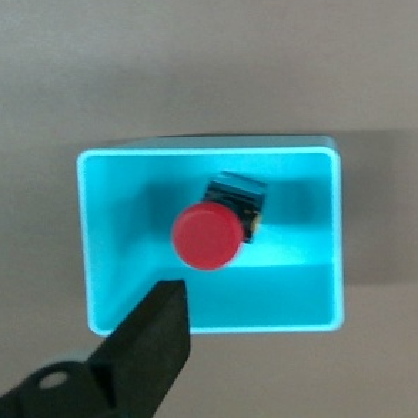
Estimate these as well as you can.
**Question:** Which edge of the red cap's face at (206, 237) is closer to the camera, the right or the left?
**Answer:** right

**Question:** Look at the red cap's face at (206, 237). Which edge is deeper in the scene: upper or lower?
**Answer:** lower

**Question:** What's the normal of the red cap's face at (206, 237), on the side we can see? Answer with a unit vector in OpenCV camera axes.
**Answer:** x=-0.23, y=0.29, z=-0.93

